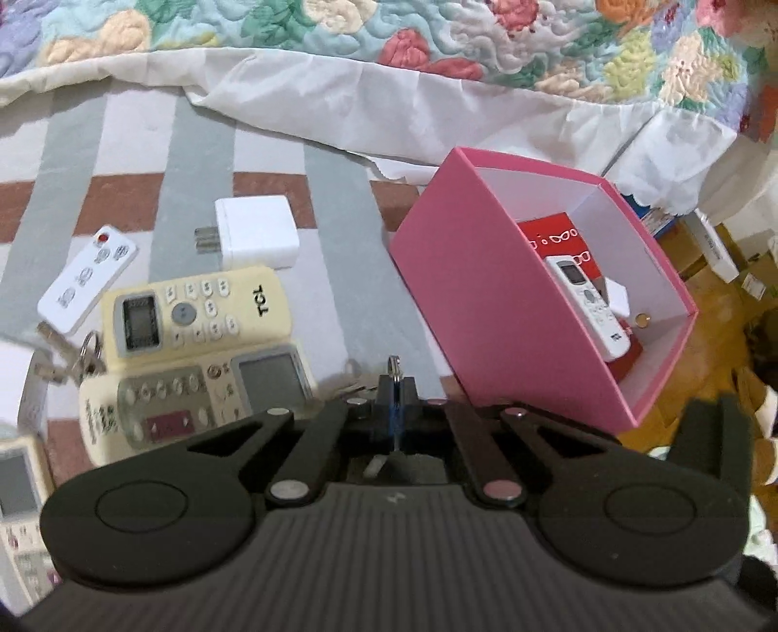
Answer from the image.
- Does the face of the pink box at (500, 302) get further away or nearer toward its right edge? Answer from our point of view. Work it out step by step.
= Normal (right, down, forward): (-0.83, 0.22, -0.52)
Result: nearer
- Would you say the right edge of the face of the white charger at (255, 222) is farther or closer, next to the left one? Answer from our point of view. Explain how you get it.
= Normal (right, down, forward): (0.41, -0.45, -0.80)
Result: farther
